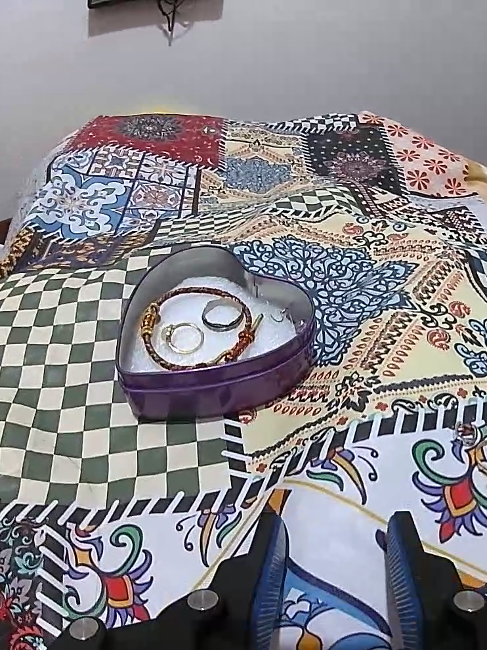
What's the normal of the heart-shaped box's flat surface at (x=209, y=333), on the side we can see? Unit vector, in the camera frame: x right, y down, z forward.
[-0.02, -0.71, -0.71]
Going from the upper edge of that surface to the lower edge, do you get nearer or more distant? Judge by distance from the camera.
nearer
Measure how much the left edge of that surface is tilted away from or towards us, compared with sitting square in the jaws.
towards us by 9°
